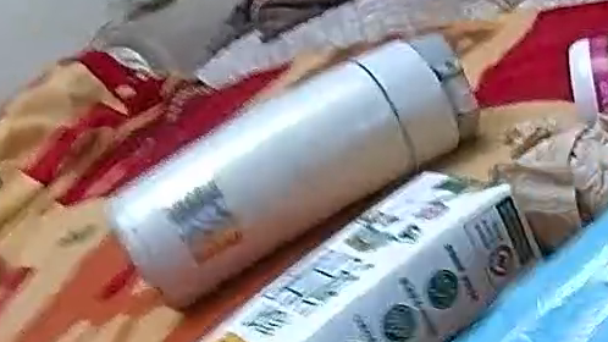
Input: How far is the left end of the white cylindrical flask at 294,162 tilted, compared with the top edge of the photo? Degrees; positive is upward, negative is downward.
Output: -30
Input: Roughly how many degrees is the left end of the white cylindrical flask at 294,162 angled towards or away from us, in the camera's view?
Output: Towards by 7 degrees.
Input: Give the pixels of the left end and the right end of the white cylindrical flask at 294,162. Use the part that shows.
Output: 134,267 and 464,73
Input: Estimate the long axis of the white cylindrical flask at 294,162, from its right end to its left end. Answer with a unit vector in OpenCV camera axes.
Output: (-0.85, 0.51, -0.12)
